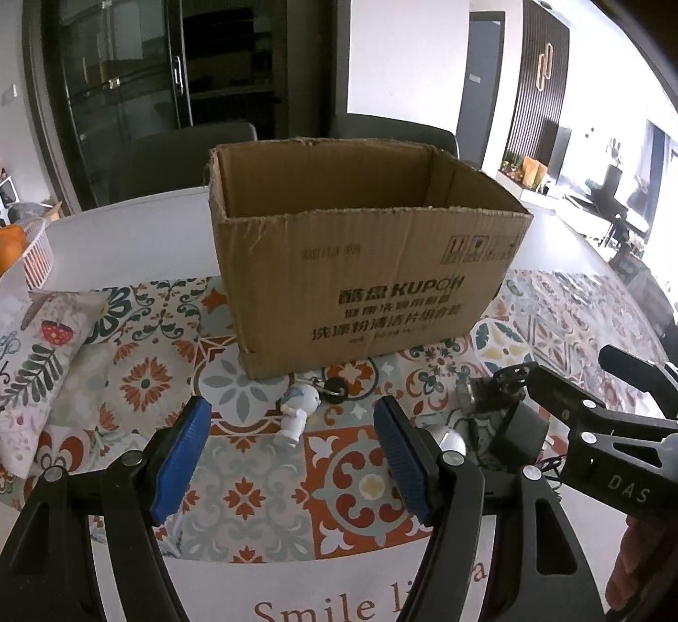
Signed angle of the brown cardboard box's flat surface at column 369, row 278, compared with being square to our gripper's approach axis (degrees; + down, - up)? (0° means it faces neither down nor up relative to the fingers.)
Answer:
36
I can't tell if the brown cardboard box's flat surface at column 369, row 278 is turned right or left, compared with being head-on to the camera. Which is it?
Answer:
right
